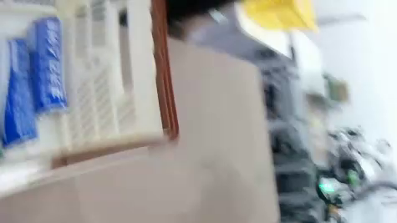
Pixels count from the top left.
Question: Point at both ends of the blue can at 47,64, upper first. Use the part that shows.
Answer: 46,17 and 51,112

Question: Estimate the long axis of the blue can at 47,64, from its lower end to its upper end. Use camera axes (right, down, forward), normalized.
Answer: (-0.18, -0.98, 0.09)

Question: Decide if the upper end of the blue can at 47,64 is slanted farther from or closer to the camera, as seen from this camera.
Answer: farther from the camera

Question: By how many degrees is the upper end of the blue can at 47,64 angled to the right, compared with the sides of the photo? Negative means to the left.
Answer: -3

